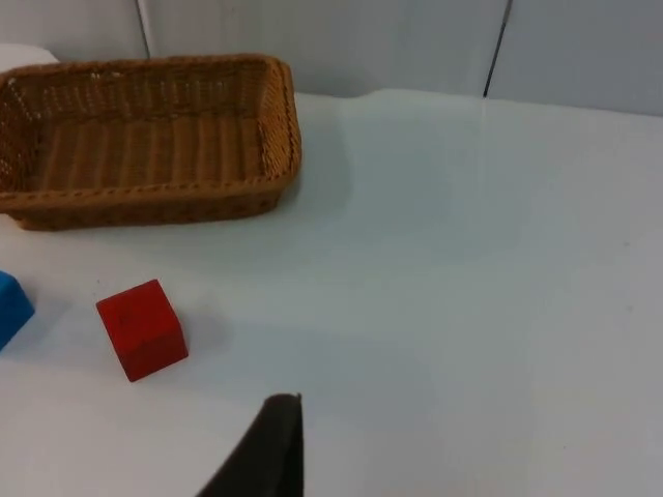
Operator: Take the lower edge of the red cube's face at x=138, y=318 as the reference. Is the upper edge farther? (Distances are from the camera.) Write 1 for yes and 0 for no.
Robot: 1
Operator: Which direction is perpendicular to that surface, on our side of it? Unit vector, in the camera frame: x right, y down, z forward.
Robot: x=0.04, y=-0.64, z=-0.77
